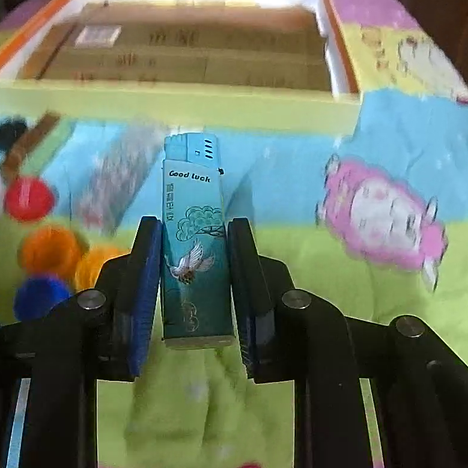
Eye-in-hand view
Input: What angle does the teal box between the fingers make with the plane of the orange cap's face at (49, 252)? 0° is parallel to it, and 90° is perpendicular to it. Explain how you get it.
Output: Ends: lower (201, 347); upper (189, 133)
Axis, upper to lower (right, down, forward): [0.11, 0.91, -0.40]
Other normal: [-0.01, -0.39, -0.92]
Result: 1 degree
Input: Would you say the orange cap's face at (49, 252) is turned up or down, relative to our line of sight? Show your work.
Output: Normal (right, down, forward): [-0.01, -0.39, -0.92]
Result: Up
